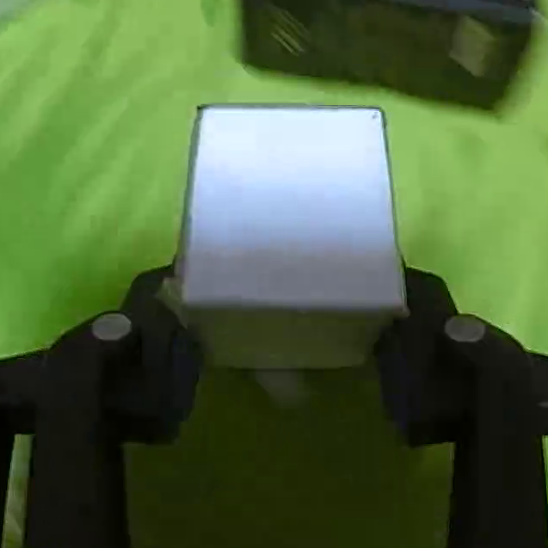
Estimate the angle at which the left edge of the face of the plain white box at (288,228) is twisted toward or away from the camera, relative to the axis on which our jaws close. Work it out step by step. Normal (right, down, forward): x=0.02, y=-0.22, z=-0.98
Line between the fingertips: x=1.00, y=0.01, z=-0.03
Result: 3 deg toward
